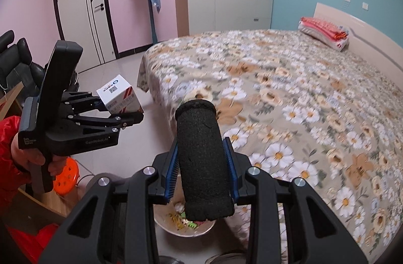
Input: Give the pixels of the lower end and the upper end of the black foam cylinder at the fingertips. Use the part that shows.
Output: x=210, y=220 and x=193, y=99
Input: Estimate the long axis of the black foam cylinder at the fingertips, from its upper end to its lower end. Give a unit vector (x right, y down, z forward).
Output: x=0.12, y=0.85, z=-0.51
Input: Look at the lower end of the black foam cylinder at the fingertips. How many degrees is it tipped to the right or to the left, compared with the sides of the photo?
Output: 8° to the right.
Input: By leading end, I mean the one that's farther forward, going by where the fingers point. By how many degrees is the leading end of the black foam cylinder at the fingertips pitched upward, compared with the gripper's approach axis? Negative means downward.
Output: 34
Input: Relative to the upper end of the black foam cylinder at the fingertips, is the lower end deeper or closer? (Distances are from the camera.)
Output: Closer.
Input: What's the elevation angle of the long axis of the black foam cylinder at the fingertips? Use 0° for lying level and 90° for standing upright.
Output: 9°.
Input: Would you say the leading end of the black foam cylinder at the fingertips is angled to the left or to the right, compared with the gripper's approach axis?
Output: To the left.
